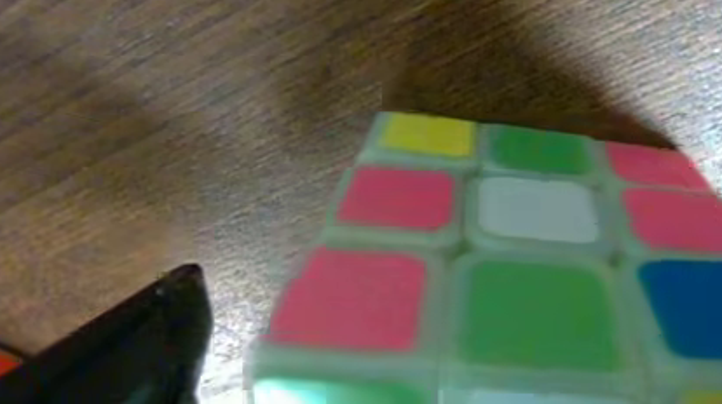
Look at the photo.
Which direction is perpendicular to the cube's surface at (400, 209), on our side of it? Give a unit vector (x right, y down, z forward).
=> [0.01, -0.81, -0.59]
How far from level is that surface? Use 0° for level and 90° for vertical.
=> 86°.
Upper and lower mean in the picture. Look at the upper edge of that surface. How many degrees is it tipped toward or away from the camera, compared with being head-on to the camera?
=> 53° away from the camera.
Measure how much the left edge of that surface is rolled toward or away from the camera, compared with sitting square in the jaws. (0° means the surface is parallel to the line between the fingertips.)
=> 4° toward the camera.
